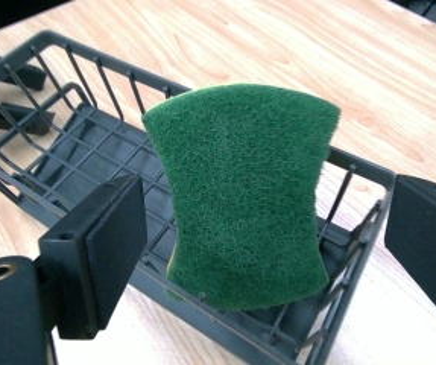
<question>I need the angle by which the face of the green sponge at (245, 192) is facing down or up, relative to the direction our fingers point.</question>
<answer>1 deg up</answer>
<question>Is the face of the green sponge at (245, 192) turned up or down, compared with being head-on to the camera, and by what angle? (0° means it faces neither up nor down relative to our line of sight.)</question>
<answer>19 deg down</answer>
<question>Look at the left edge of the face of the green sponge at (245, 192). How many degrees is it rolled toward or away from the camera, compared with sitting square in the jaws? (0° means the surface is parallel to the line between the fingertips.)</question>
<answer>5 deg toward the camera</answer>
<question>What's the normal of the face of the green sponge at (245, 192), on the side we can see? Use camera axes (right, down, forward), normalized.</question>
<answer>[0.03, 0.30, -0.95]</answer>
